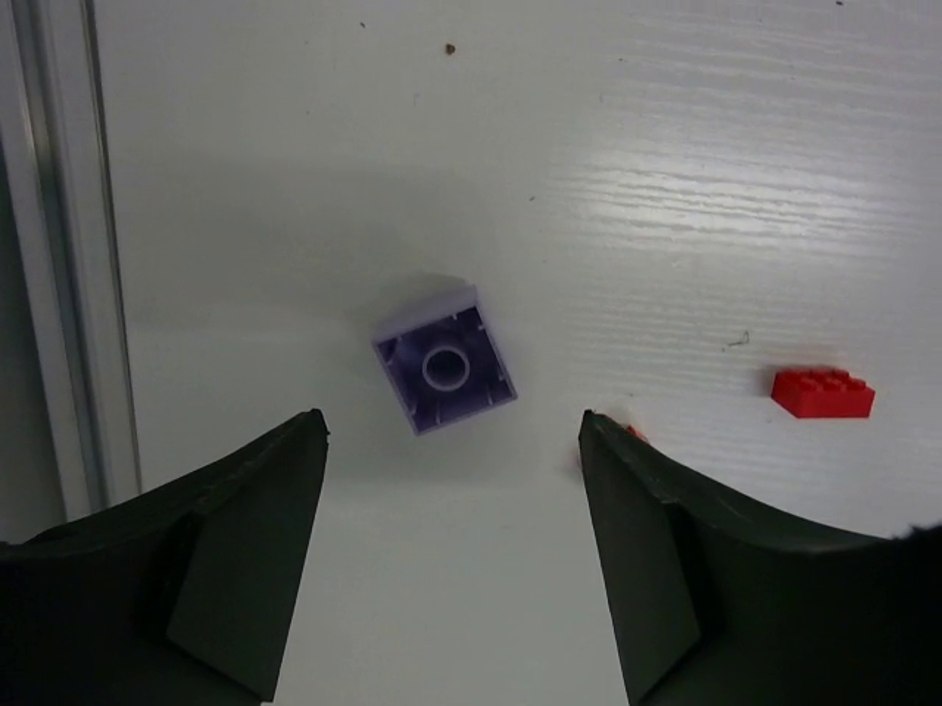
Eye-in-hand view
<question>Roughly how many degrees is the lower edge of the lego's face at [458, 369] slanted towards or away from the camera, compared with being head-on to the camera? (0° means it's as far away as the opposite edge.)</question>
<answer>Away by 21°</answer>
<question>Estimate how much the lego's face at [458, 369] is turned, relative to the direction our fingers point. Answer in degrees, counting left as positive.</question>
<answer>-1</answer>
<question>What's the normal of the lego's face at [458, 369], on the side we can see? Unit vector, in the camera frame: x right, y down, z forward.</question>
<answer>[0.02, 0.34, -0.94]</answer>
